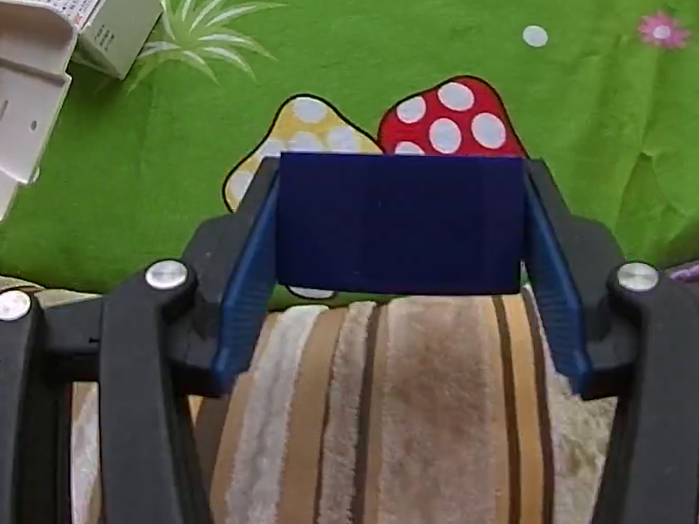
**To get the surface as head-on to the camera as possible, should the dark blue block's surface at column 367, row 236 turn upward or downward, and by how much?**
Turn it 6° up

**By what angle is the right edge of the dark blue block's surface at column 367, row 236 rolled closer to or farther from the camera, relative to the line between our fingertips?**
1° farther

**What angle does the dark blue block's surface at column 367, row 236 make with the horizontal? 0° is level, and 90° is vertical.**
17°

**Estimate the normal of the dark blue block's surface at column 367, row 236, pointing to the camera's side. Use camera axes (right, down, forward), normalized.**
x=-0.09, y=0.14, z=-0.99

